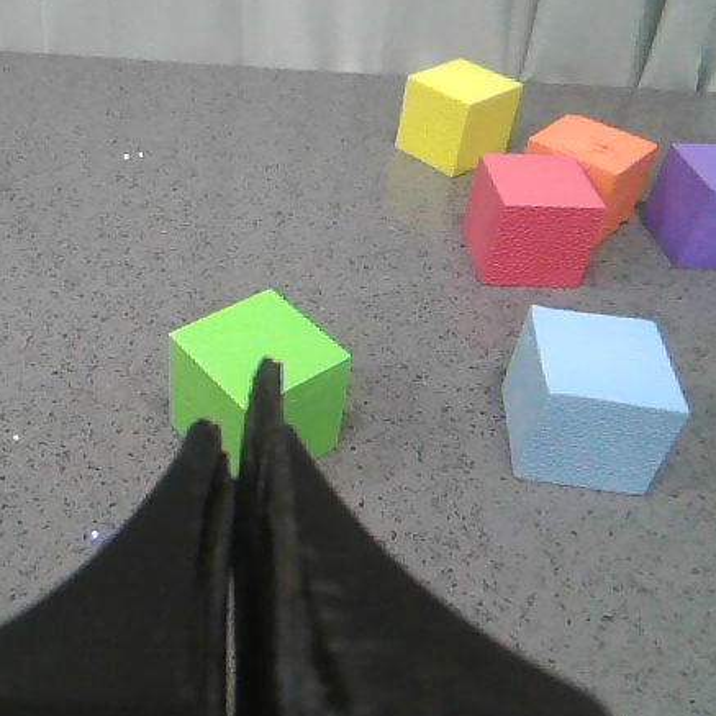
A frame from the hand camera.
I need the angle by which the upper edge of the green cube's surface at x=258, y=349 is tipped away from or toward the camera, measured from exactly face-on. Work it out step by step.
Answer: Normal (right, down, forward): (0.13, -0.73, -0.67)
Result: Away by 47 degrees
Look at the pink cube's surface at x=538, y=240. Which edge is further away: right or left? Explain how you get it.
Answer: Normal (right, down, forward): (0.09, 0.69, -0.71)
Result: Right
